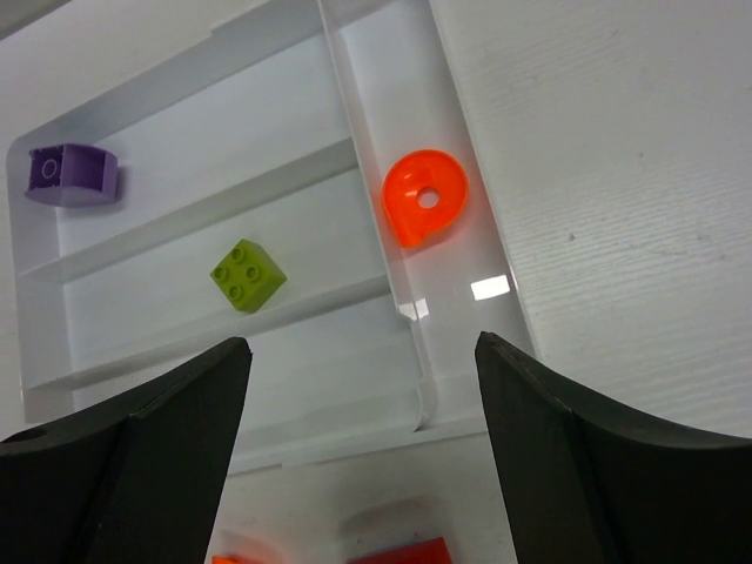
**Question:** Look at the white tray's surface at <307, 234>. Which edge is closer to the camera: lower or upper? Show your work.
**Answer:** Normal (right, down, forward): [-0.31, -0.14, -0.94]
Result: lower

